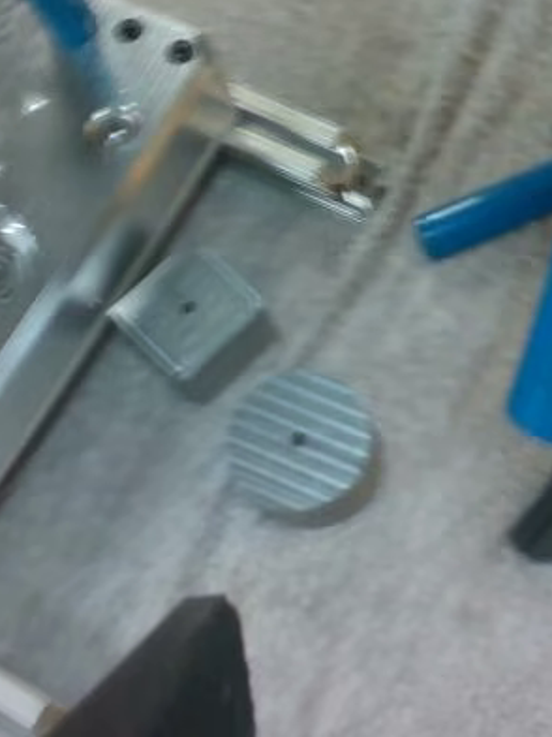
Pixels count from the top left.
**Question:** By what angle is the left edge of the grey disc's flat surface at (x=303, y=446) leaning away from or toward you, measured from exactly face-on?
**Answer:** away from me by 13 degrees

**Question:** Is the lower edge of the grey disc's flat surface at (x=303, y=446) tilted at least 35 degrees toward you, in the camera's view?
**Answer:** no

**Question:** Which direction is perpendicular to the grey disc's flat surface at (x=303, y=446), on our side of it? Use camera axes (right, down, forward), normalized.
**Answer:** [-0.24, -0.30, -0.92]

